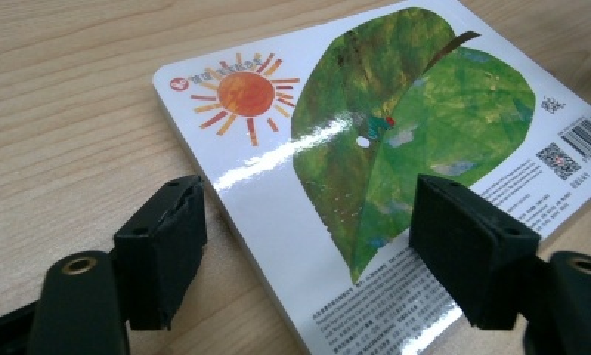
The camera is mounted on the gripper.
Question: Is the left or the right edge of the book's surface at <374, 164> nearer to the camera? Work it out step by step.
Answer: Normal (right, down, forward): (0.20, -0.47, -0.86)
Result: Left.

